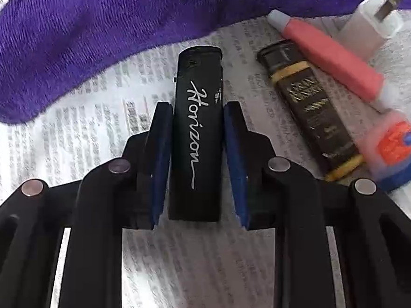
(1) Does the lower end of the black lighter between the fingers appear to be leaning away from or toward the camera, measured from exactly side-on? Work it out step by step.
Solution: Ends: lower (193, 222); upper (200, 45)
Axis, upper to lower (right, down, forward): x=-0.02, y=0.99, z=-0.16
Result: Toward the camera.
